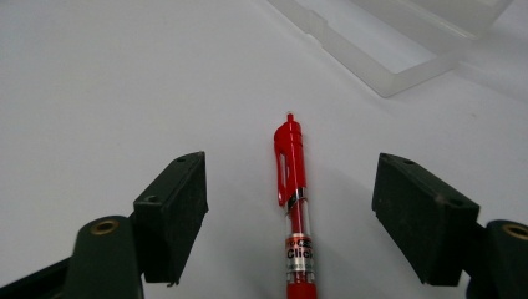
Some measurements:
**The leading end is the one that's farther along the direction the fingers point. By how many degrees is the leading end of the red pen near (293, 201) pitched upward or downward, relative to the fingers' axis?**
Up by 36 deg.

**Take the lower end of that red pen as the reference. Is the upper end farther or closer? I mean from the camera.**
Farther.

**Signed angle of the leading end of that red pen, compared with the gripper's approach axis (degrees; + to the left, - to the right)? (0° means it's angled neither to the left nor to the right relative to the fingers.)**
2

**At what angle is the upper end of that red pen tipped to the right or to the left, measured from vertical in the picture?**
Left by 6 deg.

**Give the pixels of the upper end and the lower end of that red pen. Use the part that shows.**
(284, 114) and (303, 298)

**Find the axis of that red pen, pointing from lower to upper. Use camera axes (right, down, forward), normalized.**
(-0.03, -0.81, 0.59)

